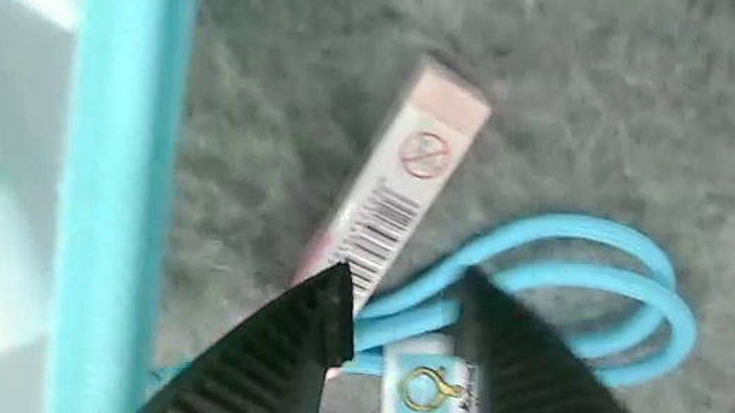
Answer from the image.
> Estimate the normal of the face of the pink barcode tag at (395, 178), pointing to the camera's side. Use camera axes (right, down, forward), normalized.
(-0.04, 0.44, -0.90)
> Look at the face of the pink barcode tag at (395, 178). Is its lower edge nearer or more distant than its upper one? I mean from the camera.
more distant
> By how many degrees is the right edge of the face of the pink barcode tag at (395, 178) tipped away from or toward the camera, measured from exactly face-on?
0°
